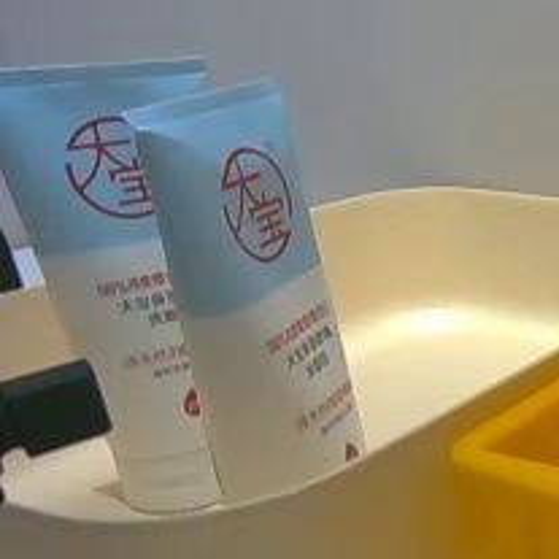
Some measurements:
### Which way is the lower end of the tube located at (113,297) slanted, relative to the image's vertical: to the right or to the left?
right

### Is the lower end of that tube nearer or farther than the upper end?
farther

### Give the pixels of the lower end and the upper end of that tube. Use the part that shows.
(183,510) and (37,65)

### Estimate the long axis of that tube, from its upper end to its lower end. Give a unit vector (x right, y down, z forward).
(0.21, 0.96, 0.19)

